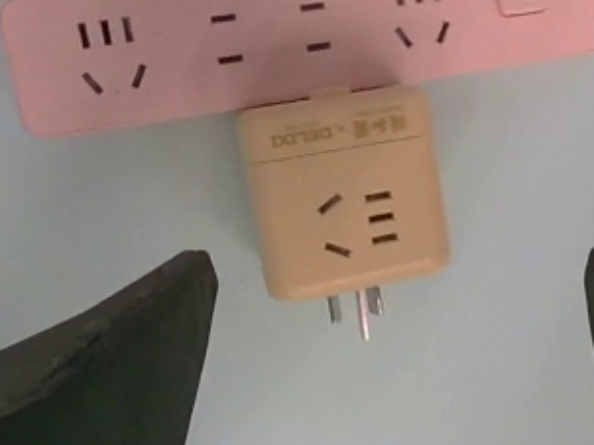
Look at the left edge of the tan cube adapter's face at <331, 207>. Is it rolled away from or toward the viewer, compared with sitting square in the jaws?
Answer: Toward.
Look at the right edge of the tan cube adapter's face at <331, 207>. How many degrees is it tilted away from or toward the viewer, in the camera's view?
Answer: 8 deg away.
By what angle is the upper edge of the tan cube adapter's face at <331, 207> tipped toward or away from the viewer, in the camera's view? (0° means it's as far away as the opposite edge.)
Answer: 7 deg toward.
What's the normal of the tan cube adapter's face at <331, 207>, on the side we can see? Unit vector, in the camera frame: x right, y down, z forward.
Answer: x=0.09, y=0.14, z=-0.99
